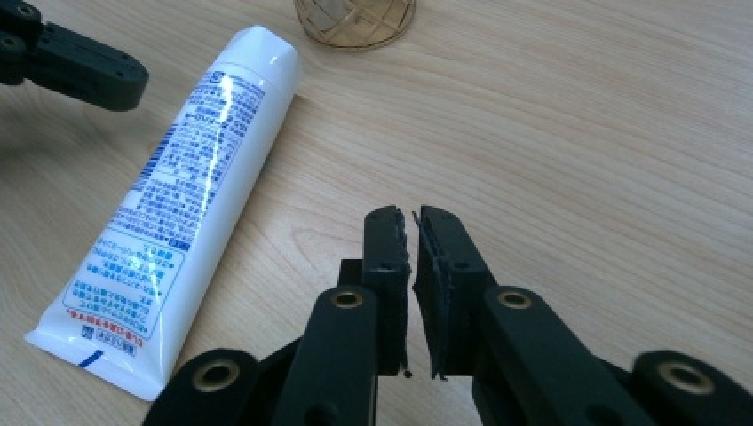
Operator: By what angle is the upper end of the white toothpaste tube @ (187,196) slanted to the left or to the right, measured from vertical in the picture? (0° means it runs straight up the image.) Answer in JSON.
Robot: {"direction": "right", "degrees": 30}
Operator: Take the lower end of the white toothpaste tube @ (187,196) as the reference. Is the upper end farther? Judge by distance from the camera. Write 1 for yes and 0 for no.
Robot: 1
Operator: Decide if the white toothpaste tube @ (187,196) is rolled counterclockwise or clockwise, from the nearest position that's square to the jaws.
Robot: CW.
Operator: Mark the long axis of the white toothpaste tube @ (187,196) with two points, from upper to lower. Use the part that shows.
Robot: (278,37) and (80,385)
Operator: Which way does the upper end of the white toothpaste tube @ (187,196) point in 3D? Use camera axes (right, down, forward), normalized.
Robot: [0.35, -0.89, 0.30]
